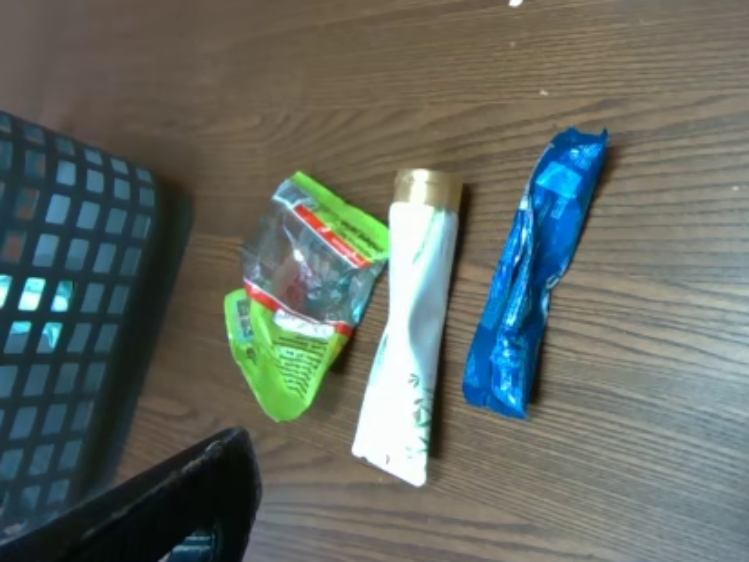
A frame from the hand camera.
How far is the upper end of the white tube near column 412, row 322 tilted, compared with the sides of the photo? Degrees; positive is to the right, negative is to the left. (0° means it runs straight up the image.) 10
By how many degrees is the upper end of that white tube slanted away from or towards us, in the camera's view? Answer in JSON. {"direction": "towards", "degrees": 7}
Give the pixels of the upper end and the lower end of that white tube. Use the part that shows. column 438, row 173 and column 385, row 482
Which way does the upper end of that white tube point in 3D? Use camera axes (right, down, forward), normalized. (0.16, -0.99, -0.06)
